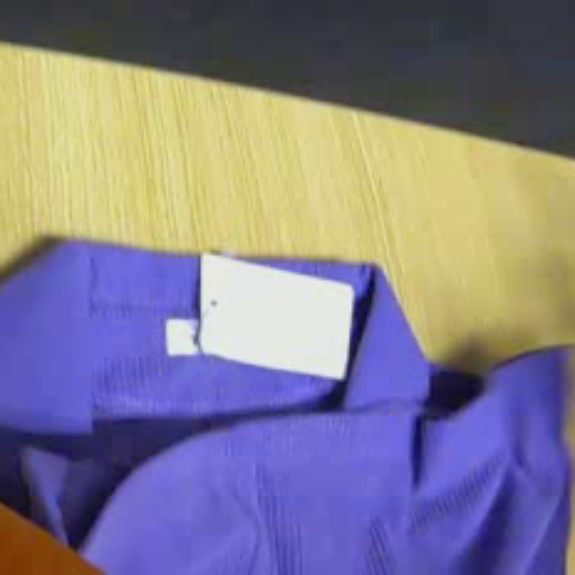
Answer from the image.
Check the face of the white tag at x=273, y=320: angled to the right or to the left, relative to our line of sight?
to the right
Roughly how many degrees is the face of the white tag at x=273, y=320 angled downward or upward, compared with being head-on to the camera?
upward by 17 deg
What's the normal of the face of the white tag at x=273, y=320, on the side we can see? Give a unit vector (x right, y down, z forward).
(0.59, -0.27, -0.76)
